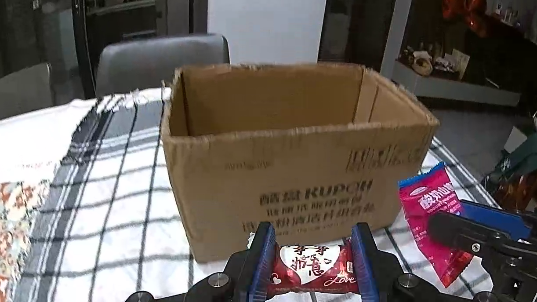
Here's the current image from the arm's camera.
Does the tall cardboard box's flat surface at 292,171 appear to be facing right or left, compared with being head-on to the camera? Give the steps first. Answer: Normal (right, down, forward): [0.20, 0.59, -0.78]
Result: Right
